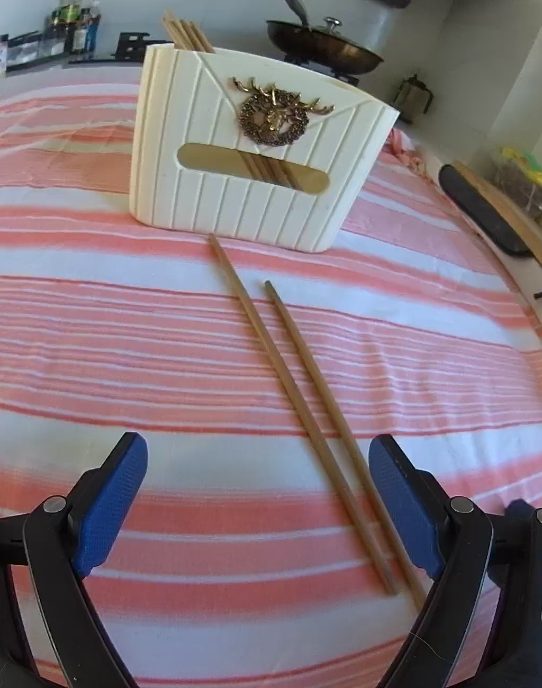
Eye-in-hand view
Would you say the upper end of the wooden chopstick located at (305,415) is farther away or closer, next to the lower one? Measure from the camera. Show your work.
Ends: upper (210,234); lower (395,594)
Axis, lower to upper (right, down, forward): x=-0.42, y=-0.80, z=0.43
Result: farther away

